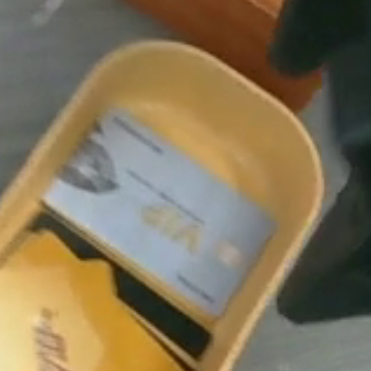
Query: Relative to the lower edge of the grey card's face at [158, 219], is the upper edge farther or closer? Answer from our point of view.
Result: Farther
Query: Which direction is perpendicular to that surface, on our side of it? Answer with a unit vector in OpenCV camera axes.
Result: [0.28, -0.41, -0.87]
